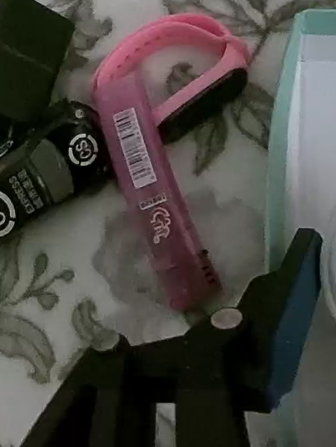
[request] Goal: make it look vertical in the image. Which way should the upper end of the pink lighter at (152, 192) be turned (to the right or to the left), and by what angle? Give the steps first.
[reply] Ends: upper (117, 76); lower (200, 303)
Result: turn it to the right by 20°
